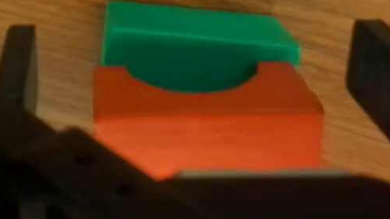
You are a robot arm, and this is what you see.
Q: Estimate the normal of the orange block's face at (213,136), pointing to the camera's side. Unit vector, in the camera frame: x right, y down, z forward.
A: x=0.20, y=0.41, z=-0.89
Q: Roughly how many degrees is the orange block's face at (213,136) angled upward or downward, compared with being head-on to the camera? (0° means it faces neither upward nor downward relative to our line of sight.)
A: down by 28°
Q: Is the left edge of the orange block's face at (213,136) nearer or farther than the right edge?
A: nearer
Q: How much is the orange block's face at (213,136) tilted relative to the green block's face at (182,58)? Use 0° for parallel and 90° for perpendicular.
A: 6°
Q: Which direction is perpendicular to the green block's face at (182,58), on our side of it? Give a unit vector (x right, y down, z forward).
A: x=0.13, y=0.35, z=-0.93
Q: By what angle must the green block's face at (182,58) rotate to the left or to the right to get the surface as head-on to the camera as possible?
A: turn it left by 7°
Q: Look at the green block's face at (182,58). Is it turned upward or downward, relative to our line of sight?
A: down
